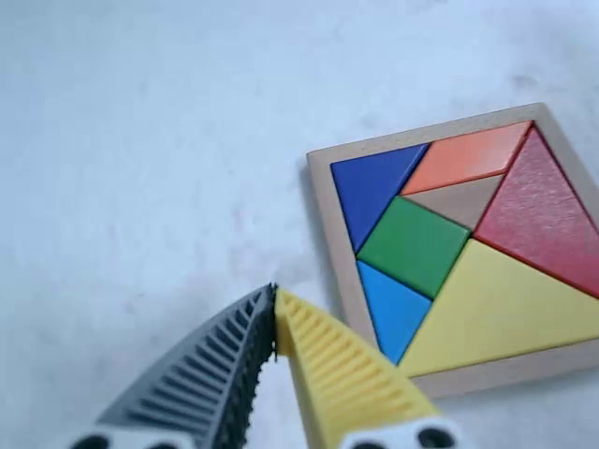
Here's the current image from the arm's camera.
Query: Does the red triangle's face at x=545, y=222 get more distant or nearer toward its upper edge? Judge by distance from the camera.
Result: more distant
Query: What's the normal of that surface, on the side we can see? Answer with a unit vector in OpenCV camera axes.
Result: x=-0.10, y=-0.46, z=-0.88
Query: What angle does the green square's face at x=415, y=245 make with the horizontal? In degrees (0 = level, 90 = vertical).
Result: 0 degrees
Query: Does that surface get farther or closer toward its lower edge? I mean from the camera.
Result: closer
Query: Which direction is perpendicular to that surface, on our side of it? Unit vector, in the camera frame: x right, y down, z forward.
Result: x=-0.11, y=-0.46, z=-0.88
